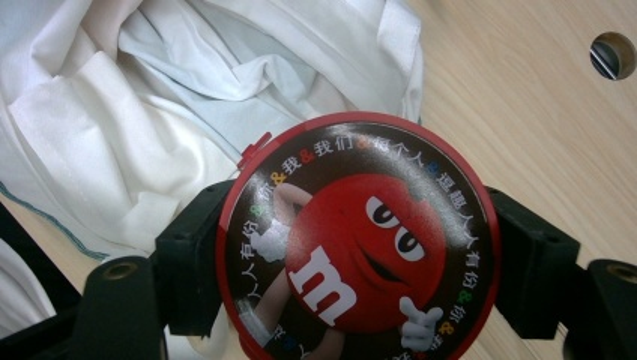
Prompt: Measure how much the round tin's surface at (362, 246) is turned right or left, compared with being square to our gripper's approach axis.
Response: 0°

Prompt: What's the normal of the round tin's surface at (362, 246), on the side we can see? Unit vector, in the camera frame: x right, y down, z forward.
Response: [0.00, 0.06, -1.00]

